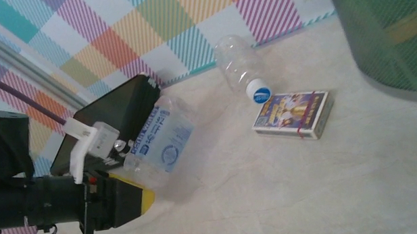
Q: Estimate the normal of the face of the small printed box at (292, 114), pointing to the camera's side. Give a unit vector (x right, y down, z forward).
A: (-0.58, -0.58, -0.58)
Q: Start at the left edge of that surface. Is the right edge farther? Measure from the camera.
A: No
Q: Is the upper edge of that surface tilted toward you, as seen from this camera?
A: No
